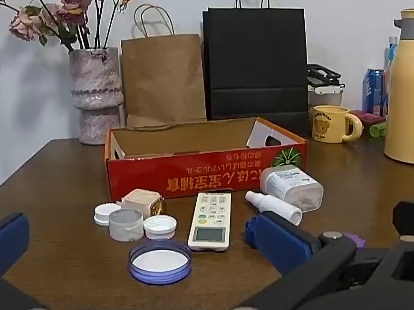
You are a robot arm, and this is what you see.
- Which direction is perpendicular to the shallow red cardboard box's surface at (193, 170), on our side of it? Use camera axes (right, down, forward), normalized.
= x=0.25, y=0.32, z=-0.91
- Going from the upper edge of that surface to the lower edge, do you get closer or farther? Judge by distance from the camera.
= farther
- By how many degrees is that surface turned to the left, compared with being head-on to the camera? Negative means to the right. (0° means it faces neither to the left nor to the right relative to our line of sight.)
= -13
